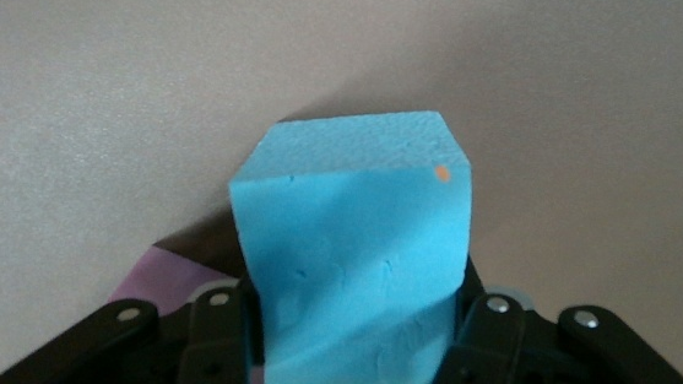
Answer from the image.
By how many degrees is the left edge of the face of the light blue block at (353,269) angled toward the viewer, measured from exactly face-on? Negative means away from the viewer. -2
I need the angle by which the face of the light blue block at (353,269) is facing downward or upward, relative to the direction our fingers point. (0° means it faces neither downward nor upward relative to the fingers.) Down by 6 deg.
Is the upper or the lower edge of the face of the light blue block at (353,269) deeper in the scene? Lower.
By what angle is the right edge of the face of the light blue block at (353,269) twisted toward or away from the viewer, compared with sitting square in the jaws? Away by 3 deg.
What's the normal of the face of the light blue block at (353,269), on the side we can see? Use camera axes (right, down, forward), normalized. (-0.05, 0.39, -0.92)
